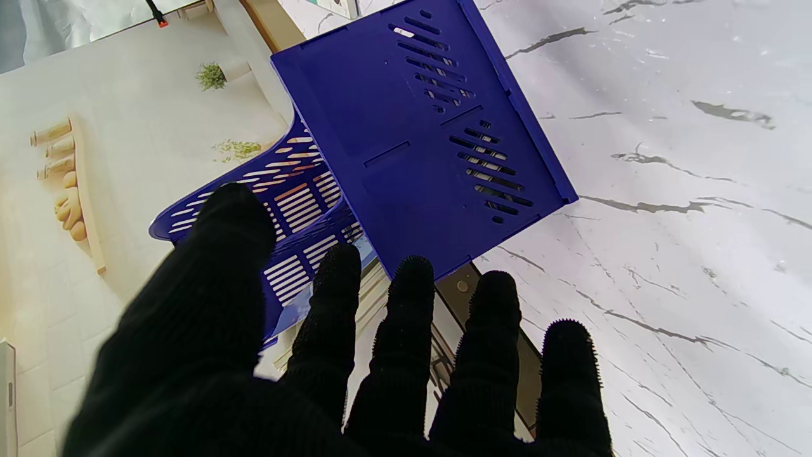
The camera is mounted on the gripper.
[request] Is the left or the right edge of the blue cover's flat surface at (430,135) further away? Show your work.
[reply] Normal (right, down, forward): [0.18, -0.11, -0.98]
Result: right
